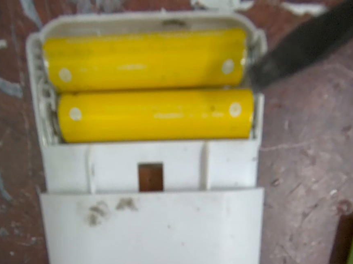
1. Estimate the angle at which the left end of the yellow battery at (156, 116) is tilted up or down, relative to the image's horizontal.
down by 1 degree
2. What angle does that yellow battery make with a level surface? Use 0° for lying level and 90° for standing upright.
1 degree
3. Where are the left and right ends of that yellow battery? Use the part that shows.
(58, 118) and (253, 115)
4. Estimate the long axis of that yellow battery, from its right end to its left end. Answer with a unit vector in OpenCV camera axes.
(-1.00, 0.00, -0.03)
